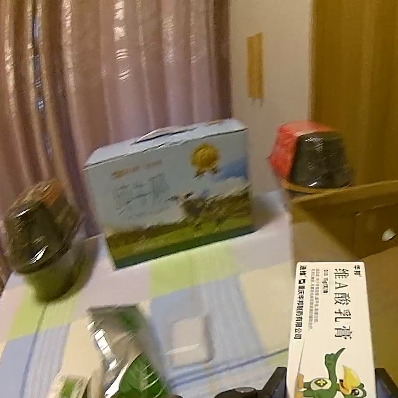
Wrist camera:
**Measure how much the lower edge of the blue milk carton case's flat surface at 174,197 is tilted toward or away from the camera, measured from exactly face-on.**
Away by 21 deg.

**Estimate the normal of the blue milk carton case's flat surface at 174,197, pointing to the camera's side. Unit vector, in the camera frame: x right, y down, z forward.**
[0.13, 0.36, -0.92]

